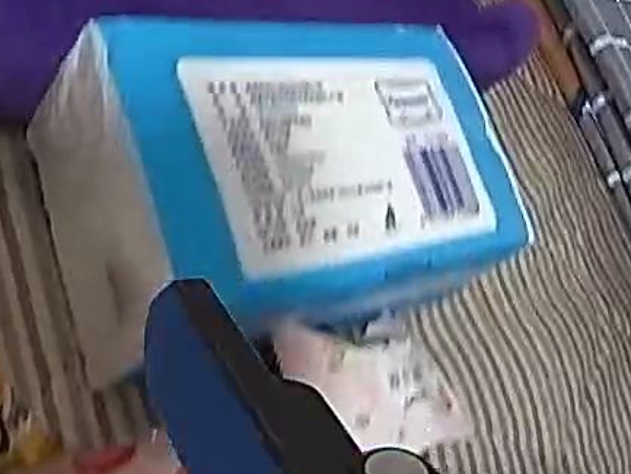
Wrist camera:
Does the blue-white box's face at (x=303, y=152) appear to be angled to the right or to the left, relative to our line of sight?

right

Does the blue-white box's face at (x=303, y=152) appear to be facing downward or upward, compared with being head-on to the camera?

up

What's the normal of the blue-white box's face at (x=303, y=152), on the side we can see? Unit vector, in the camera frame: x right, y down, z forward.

[0.61, -0.39, -0.69]

